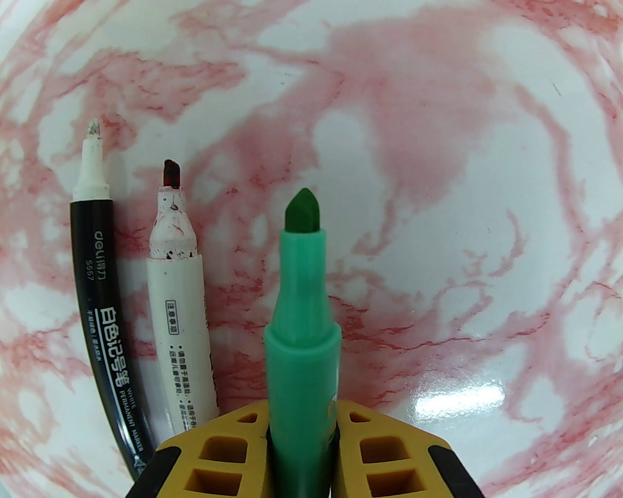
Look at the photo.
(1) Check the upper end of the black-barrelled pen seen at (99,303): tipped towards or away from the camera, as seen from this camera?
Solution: Towards the camera.
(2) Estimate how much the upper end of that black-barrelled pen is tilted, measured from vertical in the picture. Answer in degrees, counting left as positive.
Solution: 9
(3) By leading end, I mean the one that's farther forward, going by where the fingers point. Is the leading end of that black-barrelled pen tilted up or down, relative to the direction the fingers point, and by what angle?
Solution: Up by 67 deg.
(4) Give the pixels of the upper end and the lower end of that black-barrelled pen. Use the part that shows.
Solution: (93,118) and (152,479)
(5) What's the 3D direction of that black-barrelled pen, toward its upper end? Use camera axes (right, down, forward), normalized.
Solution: [-0.06, -1.00, -0.07]
